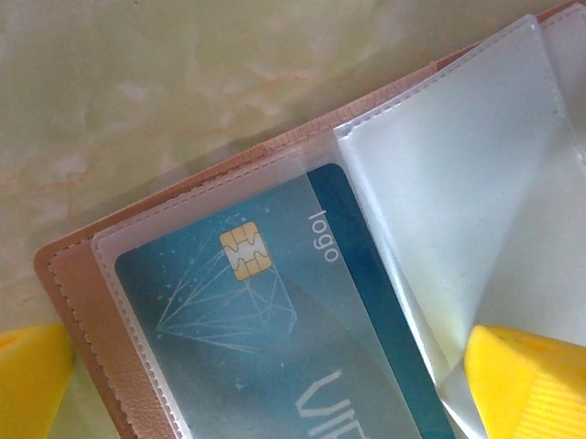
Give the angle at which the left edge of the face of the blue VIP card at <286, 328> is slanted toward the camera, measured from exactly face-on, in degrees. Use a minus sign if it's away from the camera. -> 4
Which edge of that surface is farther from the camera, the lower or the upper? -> Lower.
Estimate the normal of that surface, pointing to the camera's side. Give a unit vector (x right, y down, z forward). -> (0.09, 0.09, -0.99)
